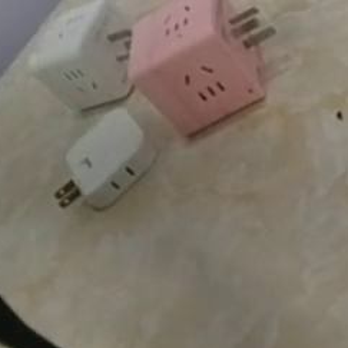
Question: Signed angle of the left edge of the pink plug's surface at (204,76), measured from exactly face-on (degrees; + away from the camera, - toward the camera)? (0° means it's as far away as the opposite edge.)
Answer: 0

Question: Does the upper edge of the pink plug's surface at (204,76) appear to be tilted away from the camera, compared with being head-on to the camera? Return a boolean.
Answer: false

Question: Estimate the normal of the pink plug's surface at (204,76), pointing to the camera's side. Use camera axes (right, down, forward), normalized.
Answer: x=-0.02, y=0.68, z=-0.73

